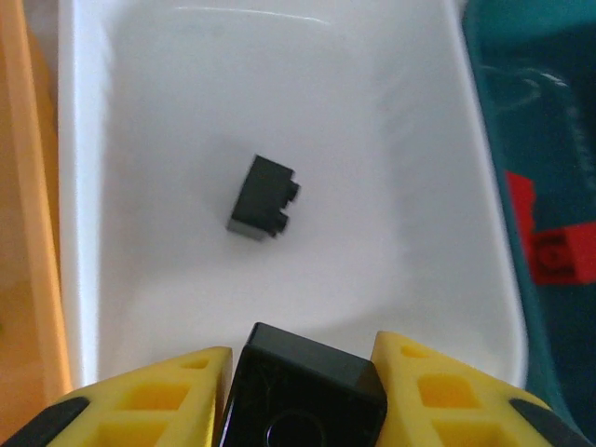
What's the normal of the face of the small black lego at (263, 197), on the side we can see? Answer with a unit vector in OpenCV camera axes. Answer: x=0.23, y=-0.18, z=-0.96
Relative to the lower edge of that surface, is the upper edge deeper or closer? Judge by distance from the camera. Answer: Deeper.
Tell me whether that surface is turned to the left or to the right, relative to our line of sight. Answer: Right.
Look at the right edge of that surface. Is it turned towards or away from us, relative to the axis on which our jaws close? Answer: Away.
